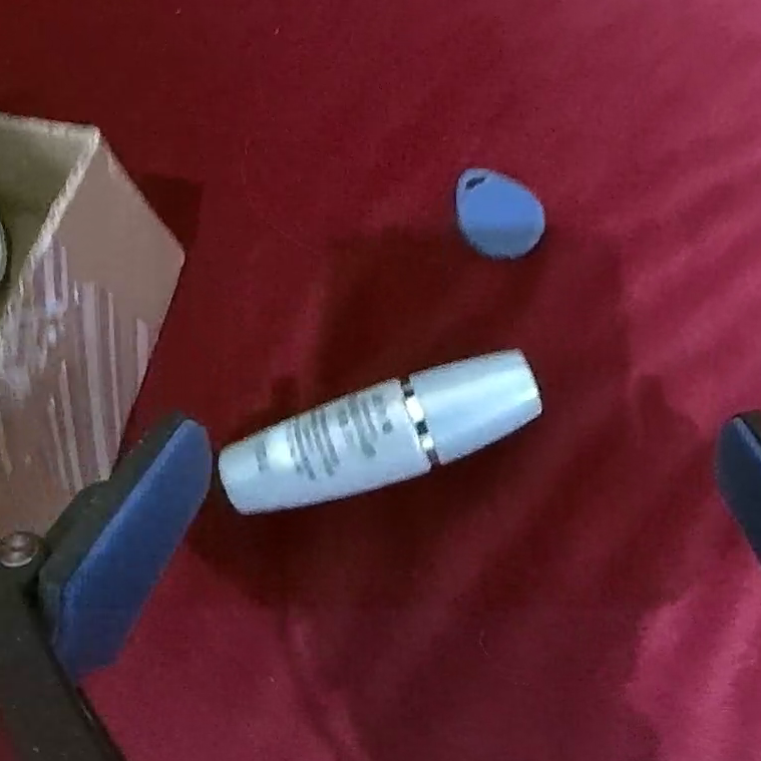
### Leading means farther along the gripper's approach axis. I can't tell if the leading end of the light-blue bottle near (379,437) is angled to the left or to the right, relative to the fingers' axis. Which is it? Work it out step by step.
Ends: right (535,377); left (222,490)
Axis, left to right (right, down, forward): [0.94, -0.35, -0.04]
Fingers: [0.13, -0.47, 0.87]
Result: right

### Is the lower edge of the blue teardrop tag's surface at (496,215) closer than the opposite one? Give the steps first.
Normal (right, down, forward): [-0.10, -0.22, -0.97]
Result: yes

